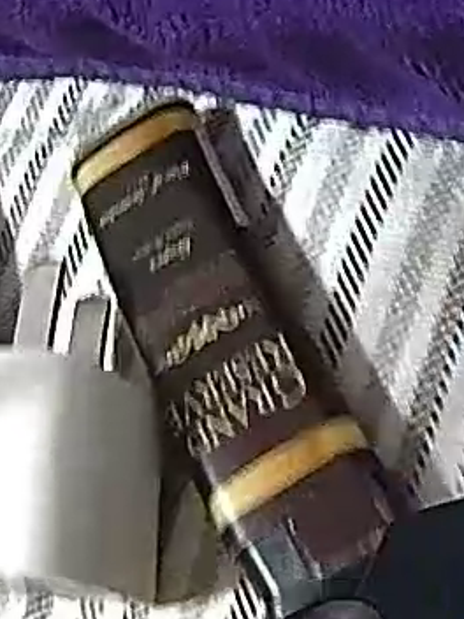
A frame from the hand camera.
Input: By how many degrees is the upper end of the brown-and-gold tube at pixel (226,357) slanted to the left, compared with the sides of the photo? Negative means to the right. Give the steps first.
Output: Ends: upper (121,123); lower (349,582)
Result: 26
